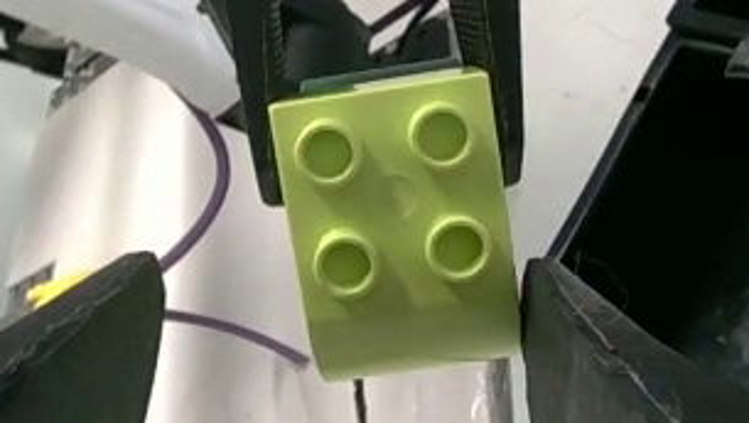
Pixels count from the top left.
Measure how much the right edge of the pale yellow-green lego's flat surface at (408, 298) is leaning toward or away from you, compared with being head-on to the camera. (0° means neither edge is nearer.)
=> 2 degrees away from me.
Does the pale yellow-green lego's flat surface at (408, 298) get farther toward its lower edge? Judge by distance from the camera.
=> Yes.
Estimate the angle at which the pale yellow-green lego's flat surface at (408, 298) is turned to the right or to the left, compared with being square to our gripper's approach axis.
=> 1 degree to the right.
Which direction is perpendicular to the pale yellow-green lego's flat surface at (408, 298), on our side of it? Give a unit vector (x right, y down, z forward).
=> [0.01, 0.25, -0.97]
